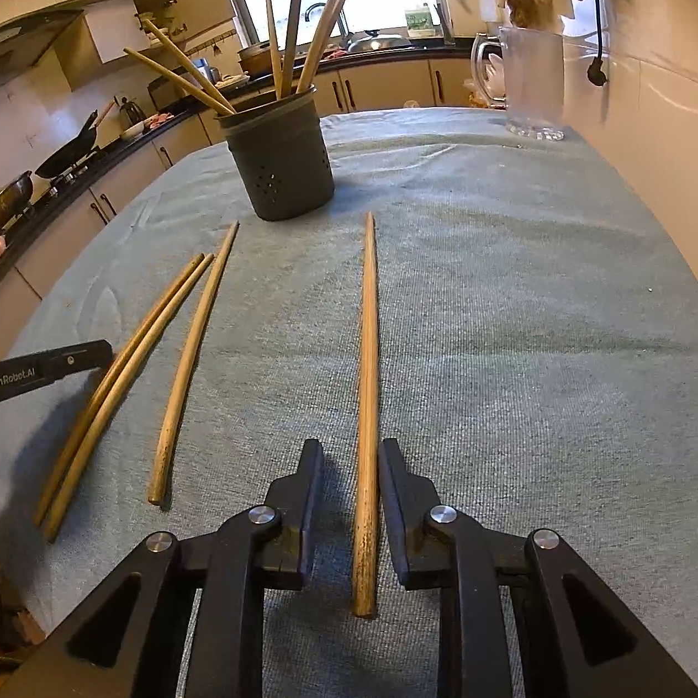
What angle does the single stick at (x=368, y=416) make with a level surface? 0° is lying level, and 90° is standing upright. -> 1°
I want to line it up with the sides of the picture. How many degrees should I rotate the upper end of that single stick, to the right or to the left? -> turn it 1° left
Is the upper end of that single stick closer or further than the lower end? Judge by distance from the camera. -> further
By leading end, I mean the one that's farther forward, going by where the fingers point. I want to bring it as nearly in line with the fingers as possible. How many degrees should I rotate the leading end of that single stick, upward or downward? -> turn it 39° down
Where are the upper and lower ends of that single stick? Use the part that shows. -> (x=369, y=212) and (x=362, y=618)
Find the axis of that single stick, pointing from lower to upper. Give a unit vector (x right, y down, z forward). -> [0.04, -0.79, 0.62]
